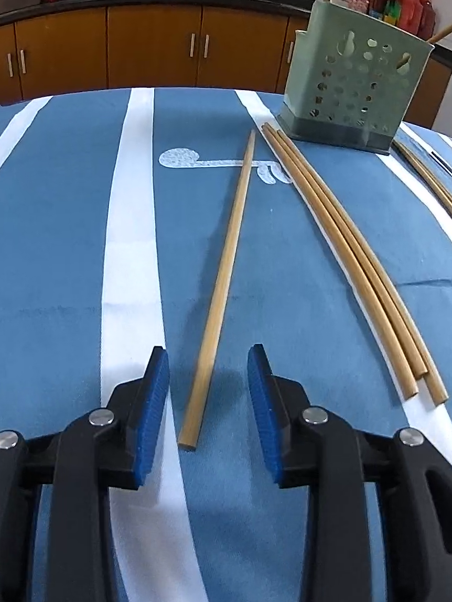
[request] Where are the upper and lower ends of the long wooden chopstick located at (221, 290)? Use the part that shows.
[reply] (253, 130) and (186, 450)
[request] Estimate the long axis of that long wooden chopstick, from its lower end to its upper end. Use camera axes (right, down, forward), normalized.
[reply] (0.15, -0.79, 0.60)
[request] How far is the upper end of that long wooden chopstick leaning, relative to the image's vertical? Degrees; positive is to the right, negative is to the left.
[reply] 12
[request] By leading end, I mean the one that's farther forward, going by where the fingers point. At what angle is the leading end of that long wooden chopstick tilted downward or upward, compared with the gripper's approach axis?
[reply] up by 33 degrees
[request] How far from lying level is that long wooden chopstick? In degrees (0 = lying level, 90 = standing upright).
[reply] 0 degrees
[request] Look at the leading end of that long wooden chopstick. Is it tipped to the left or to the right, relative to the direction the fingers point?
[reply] right
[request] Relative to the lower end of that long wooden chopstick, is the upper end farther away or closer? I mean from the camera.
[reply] farther away
